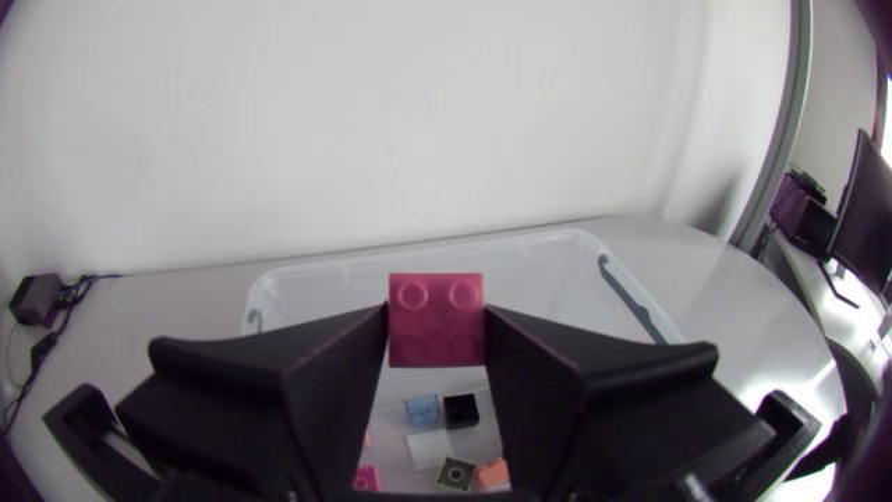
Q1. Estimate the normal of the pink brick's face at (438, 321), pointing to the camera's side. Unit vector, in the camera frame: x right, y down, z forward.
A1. x=0.06, y=-0.08, z=-0.99

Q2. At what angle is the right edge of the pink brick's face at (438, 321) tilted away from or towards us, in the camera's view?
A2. 2 degrees away.

